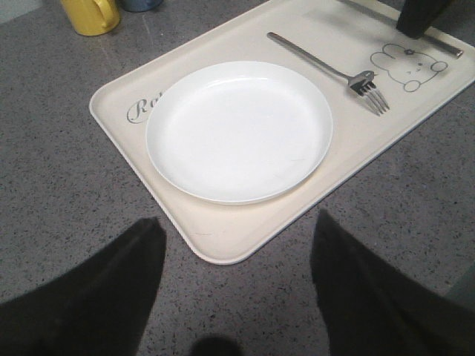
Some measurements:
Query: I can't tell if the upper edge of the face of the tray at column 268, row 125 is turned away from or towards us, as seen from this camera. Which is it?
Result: Away.
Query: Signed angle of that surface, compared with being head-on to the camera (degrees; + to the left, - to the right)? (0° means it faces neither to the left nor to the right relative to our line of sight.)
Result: 1
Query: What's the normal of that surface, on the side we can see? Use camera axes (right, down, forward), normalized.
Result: [-0.08, -0.56, -0.82]
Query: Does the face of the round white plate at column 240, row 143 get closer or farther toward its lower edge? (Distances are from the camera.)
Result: Closer.
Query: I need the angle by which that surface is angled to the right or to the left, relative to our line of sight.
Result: 6° left.
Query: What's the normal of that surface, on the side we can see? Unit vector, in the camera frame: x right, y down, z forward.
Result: [-0.09, -0.55, -0.83]
